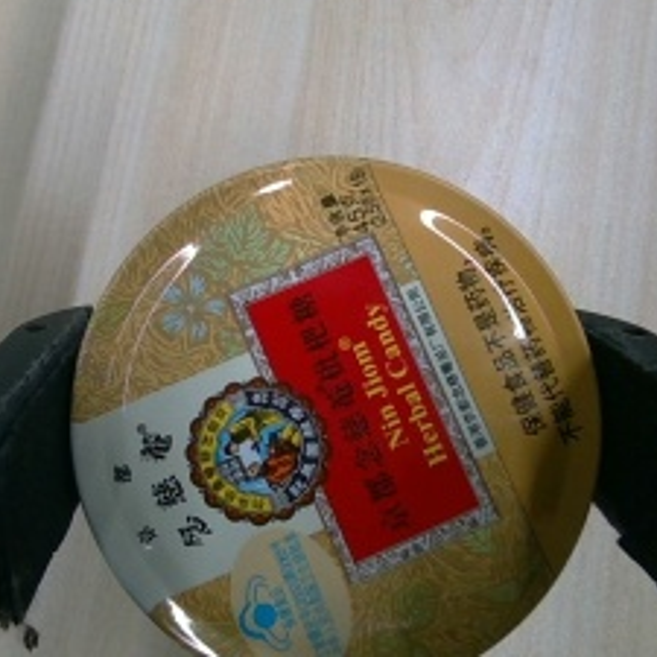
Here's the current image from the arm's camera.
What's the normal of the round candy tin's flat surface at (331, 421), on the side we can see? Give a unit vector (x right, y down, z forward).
(0.10, -0.01, -1.00)
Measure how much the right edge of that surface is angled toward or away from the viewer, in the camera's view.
6° away
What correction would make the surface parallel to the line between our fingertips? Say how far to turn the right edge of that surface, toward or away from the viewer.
0°
